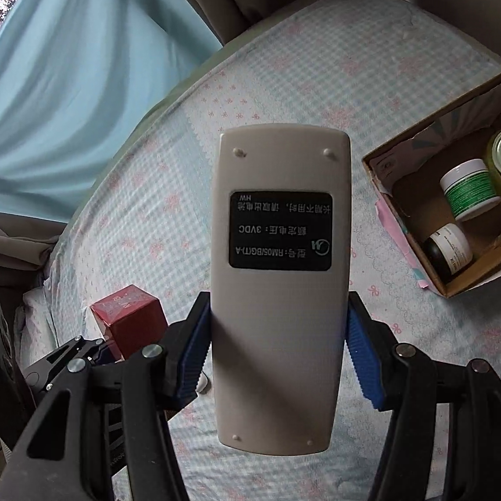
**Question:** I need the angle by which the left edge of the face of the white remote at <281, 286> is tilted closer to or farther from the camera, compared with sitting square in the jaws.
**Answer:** 3° farther from the camera

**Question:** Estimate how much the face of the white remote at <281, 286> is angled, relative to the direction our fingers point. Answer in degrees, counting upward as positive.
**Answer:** 15

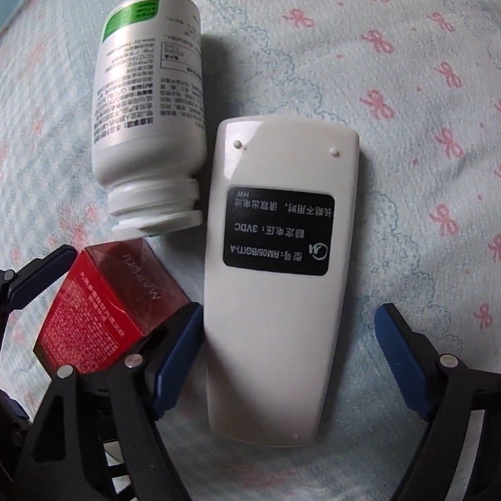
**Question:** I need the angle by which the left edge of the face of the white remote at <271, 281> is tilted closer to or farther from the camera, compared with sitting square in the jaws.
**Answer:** 2° farther from the camera

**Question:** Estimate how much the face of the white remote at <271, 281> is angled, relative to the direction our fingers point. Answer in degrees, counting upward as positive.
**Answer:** 9

